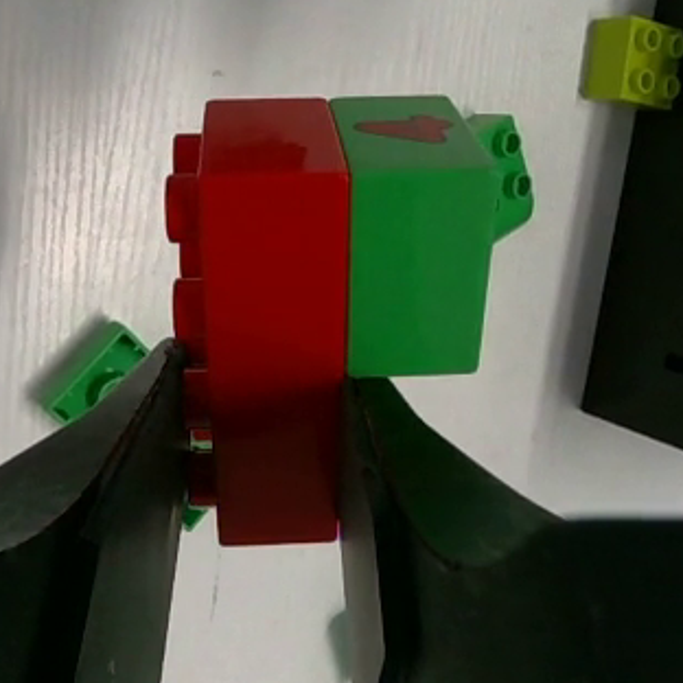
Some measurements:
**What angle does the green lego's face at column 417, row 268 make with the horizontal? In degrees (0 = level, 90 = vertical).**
29°.

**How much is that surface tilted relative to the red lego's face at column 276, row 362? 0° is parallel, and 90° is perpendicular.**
4°.

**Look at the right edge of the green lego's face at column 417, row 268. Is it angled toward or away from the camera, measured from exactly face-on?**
Away.

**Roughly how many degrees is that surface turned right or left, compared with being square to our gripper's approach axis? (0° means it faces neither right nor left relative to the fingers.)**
7° right.

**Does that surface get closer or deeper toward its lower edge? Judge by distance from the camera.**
Deeper.

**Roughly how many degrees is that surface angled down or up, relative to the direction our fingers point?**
25° up.

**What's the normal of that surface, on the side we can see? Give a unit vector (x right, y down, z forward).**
x=0.14, y=0.52, z=-0.84

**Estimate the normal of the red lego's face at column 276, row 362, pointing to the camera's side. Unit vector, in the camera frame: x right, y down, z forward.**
x=0.09, y=0.54, z=-0.83

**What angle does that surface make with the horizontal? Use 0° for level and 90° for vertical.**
33°.

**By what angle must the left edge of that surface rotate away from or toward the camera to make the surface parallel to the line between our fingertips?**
Turn it 3° away from the camera.

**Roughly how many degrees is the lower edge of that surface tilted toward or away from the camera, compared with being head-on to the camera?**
34° away.

